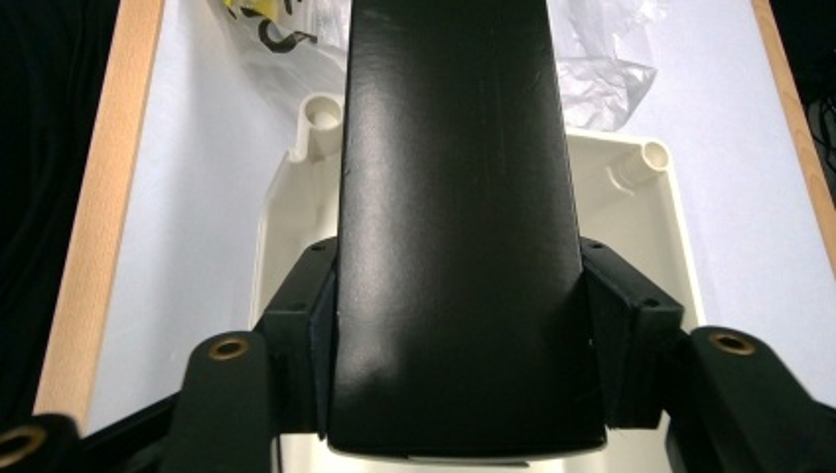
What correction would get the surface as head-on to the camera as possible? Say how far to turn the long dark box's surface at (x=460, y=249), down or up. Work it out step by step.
Normal (right, down, forward): [0.00, -0.27, -0.96]
Result: Turn it 14 degrees down.

